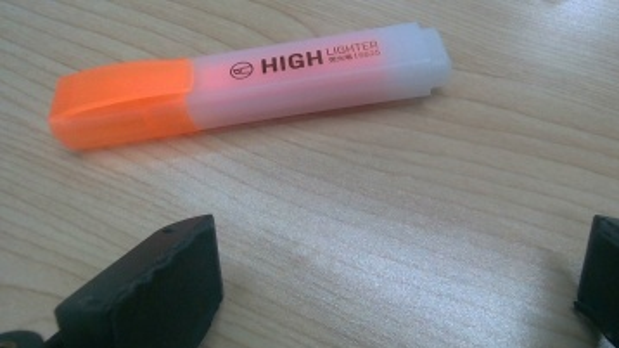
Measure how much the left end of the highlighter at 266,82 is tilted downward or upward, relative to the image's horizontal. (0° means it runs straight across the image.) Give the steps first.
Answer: Ends: left 46,117; right 449,54
Result: Downward by 9°
